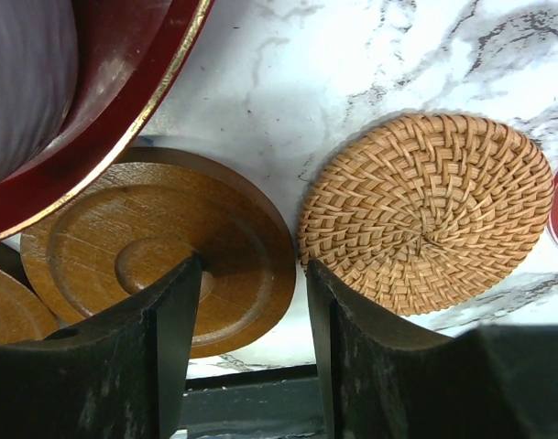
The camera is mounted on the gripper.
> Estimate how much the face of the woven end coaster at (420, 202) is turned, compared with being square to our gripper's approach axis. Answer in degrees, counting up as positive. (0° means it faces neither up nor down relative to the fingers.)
16
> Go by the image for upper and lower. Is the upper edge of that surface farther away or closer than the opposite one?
closer
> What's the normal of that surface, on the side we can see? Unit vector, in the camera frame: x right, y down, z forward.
x=0.05, y=0.55, z=-0.83
